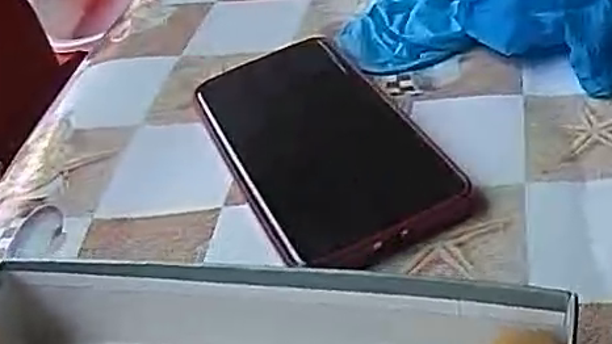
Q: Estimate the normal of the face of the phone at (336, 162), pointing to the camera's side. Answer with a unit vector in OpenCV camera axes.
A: x=-0.22, y=-0.78, z=-0.58
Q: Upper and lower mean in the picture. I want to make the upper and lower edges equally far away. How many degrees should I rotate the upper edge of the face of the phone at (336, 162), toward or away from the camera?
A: turn it toward the camera by 54 degrees
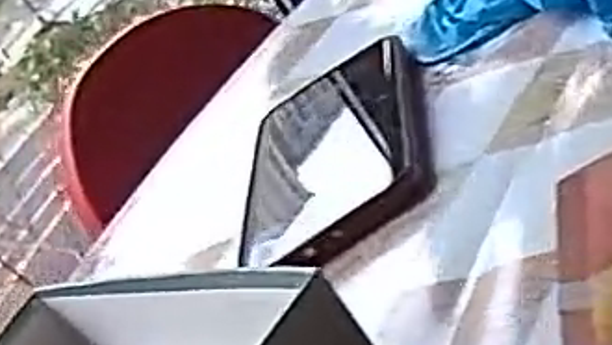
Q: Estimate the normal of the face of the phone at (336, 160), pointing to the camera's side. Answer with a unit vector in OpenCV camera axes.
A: x=-0.57, y=-0.75, z=-0.34
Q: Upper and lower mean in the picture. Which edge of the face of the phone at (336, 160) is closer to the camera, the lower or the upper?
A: the lower edge
